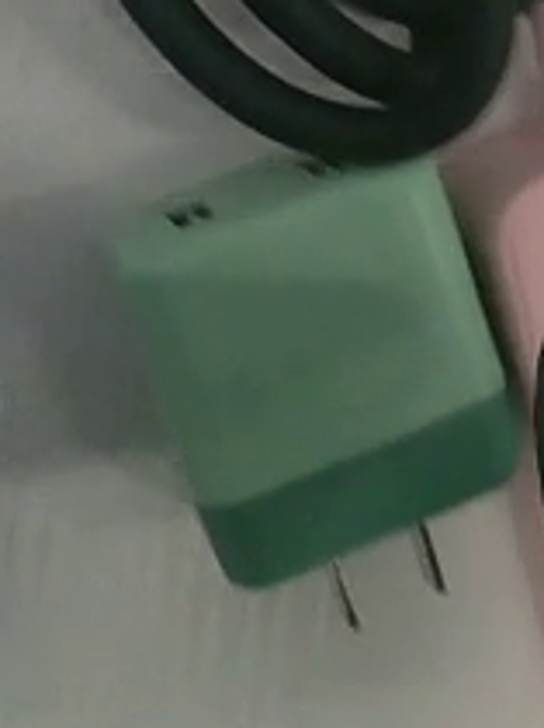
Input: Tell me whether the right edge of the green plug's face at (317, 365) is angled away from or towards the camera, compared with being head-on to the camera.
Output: away
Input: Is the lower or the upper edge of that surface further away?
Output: lower
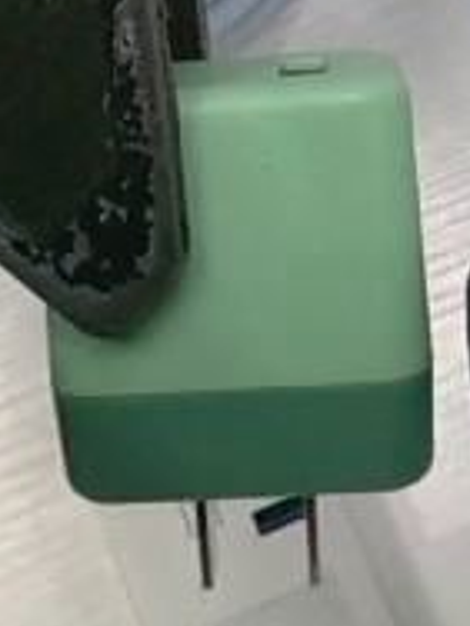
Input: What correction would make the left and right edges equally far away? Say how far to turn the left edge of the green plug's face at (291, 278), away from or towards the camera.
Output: 0°
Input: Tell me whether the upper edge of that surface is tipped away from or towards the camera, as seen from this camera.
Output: towards
